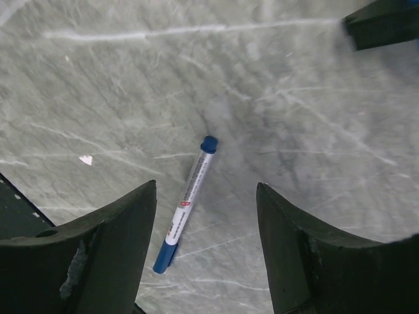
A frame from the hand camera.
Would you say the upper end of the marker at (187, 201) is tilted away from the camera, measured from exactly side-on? No
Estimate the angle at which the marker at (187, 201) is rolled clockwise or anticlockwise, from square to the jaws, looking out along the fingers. 21 deg clockwise
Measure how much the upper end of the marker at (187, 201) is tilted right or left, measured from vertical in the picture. 22 deg right
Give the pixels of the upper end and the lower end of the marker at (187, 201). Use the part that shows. (212, 136) and (158, 273)
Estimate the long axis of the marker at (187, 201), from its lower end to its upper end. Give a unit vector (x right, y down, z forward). [0.33, -0.81, -0.49]
